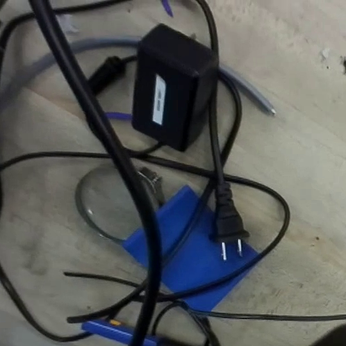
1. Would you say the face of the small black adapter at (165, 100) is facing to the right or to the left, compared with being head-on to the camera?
Left.
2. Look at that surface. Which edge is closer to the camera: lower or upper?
The upper edge.
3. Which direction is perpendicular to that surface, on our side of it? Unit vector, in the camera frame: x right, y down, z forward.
(-0.49, 0.59, -0.64)
